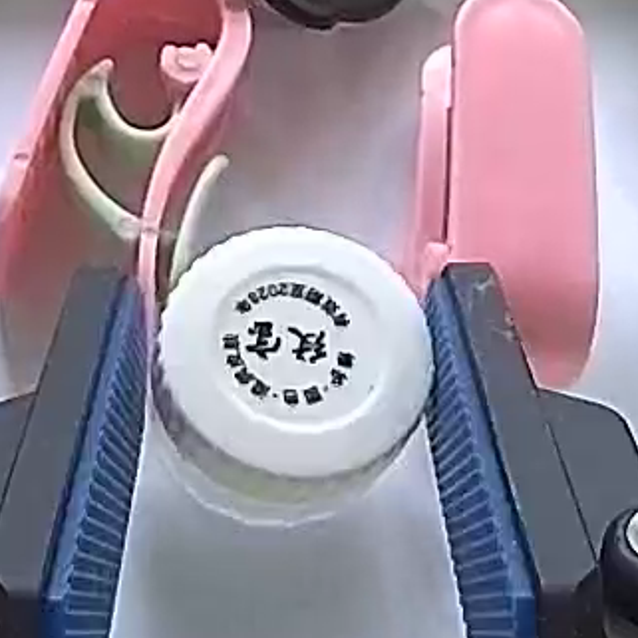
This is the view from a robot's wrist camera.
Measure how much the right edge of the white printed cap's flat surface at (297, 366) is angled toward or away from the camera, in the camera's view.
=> 7° away
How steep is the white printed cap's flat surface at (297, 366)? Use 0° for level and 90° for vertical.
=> 5°
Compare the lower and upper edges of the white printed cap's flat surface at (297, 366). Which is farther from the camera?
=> Upper
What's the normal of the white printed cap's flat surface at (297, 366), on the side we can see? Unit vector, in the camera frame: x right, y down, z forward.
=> [0.13, -0.34, -0.93]
